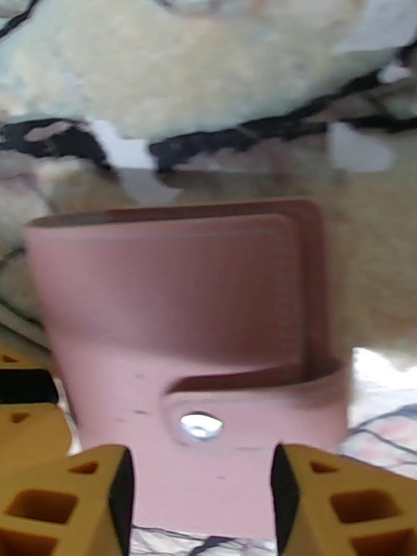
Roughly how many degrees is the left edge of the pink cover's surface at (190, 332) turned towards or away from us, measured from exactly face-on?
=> 19° away
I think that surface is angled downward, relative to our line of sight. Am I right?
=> Yep
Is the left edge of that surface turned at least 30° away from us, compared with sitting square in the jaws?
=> Nope
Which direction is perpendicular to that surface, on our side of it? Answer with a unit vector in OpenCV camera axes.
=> [-0.25, 0.33, -0.91]
